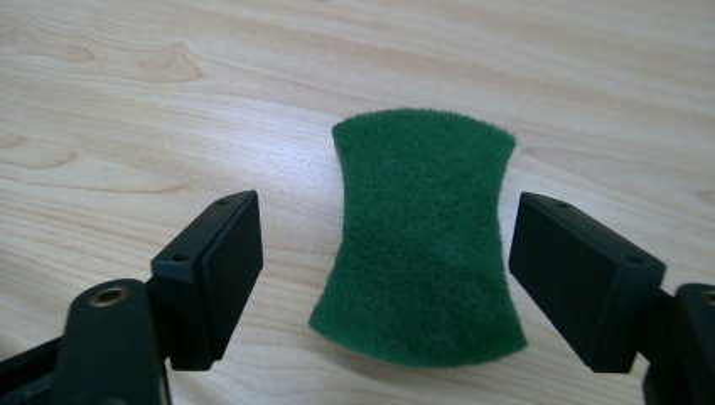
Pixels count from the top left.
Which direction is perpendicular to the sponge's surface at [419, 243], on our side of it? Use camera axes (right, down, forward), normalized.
x=-0.05, y=-0.30, z=-0.95
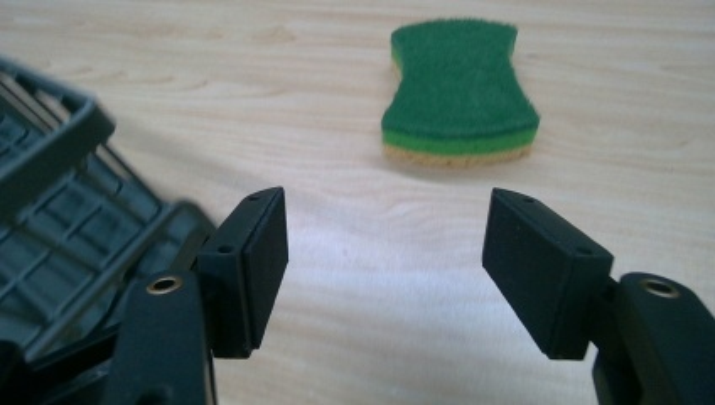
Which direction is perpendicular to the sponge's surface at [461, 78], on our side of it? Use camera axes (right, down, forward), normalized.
x=-0.12, y=-0.56, z=-0.82
